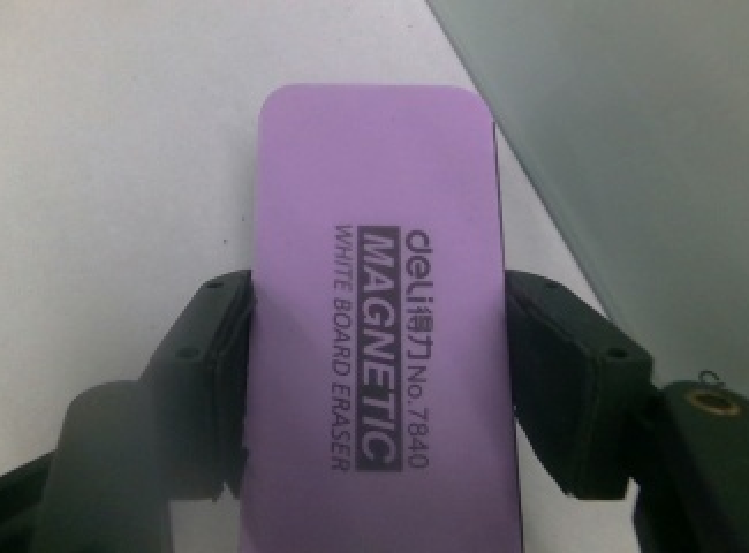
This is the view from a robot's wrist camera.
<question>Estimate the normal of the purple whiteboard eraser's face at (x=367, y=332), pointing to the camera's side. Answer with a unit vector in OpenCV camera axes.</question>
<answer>x=0.07, y=-0.25, z=-0.97</answer>
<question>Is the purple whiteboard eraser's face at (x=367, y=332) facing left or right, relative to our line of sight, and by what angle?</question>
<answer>Right by 4 degrees</answer>
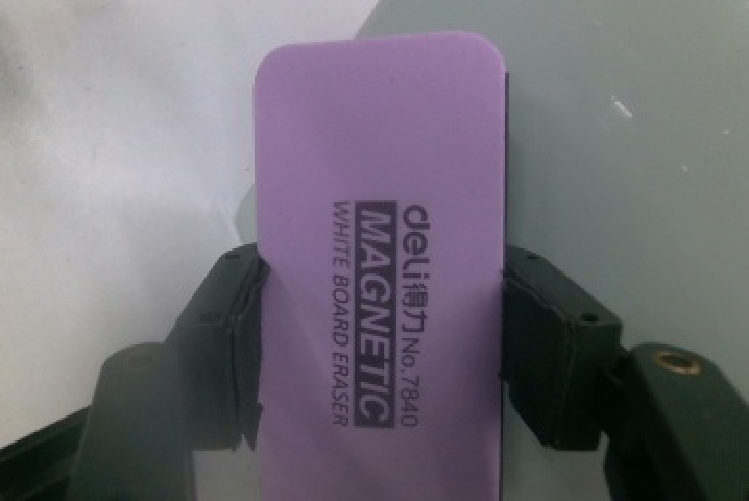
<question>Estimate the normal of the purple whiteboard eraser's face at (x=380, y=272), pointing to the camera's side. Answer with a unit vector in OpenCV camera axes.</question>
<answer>x=-0.07, y=0.05, z=-1.00</answer>
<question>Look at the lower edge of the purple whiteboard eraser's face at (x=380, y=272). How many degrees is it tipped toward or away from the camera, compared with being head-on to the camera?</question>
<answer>Away by 6 degrees</answer>
